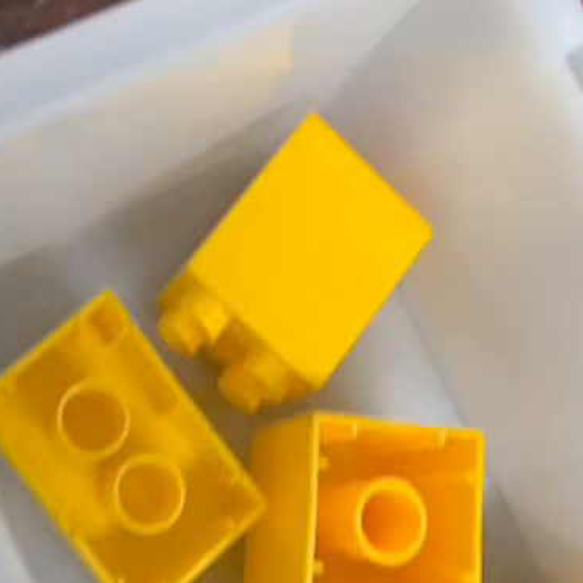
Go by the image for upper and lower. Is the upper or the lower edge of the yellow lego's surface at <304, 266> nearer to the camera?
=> the lower edge
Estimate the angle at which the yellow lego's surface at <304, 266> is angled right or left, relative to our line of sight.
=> right by 19°
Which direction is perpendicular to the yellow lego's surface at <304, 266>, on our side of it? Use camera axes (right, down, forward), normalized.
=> x=0.30, y=-0.20, z=-0.93
